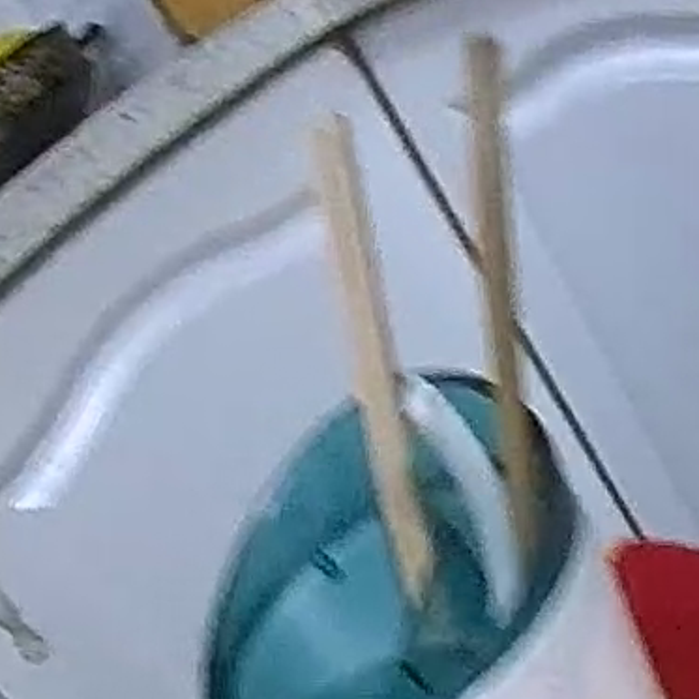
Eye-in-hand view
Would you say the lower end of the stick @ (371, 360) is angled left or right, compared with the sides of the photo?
right

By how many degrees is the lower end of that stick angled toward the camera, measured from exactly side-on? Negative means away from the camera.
-3

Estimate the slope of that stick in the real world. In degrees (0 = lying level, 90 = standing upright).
63°

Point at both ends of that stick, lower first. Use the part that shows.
(421, 606) and (331, 113)

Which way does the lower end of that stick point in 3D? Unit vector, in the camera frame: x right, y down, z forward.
[0.20, 0.98, 0.04]

